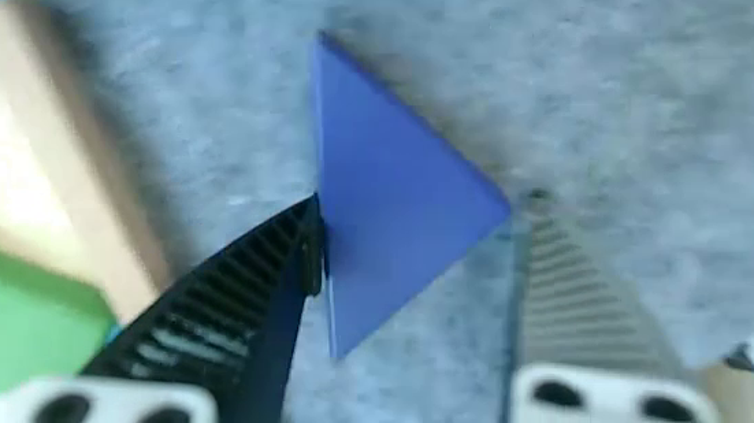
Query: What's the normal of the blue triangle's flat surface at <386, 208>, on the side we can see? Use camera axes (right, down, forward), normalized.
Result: [-0.03, 0.52, -0.86]
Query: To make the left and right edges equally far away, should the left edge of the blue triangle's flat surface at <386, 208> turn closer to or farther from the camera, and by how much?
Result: turn it 1° closer to the camera
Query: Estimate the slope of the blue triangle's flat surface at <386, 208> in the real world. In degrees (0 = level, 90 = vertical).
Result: 4°
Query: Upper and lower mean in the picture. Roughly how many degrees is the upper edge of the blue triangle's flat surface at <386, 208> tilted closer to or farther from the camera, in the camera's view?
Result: 31° closer
